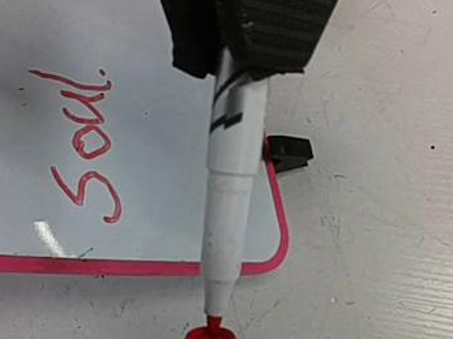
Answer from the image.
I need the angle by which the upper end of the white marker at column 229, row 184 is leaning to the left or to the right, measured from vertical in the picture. to the right by 6 degrees
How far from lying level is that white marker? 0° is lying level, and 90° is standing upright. 29 degrees
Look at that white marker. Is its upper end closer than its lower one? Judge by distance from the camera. yep
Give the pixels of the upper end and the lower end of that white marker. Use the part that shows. column 243, row 52 and column 214, row 316
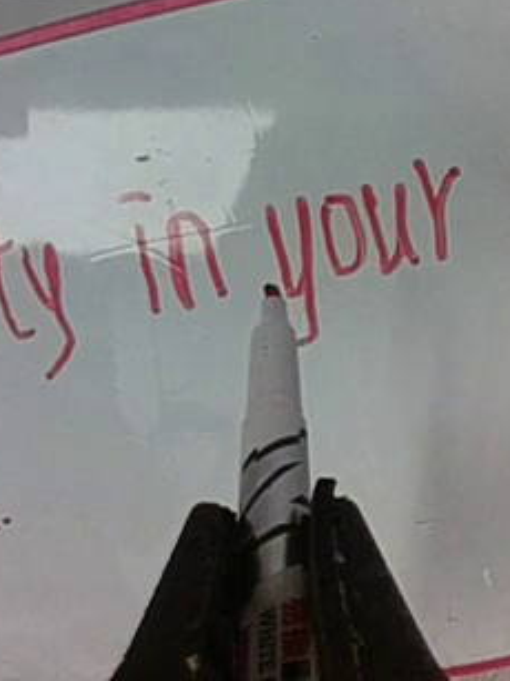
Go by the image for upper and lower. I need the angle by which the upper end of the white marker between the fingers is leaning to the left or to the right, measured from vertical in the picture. 0 degrees
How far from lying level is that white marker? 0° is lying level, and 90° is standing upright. 24 degrees
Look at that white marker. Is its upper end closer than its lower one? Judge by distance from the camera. nope
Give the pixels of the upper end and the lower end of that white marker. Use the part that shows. column 277, row 287 and column 275, row 680
